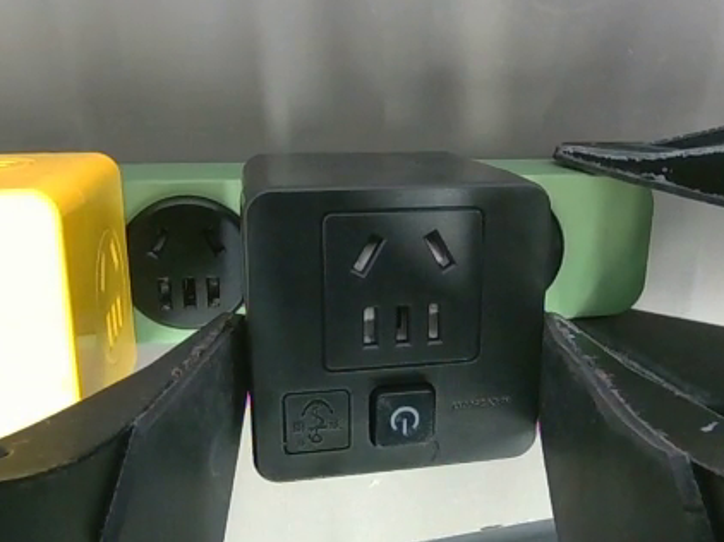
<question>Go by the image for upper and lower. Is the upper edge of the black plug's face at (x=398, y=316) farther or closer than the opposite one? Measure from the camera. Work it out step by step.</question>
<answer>Normal (right, down, forward): x=0.16, y=0.23, z=-0.96
Result: Closer.</answer>
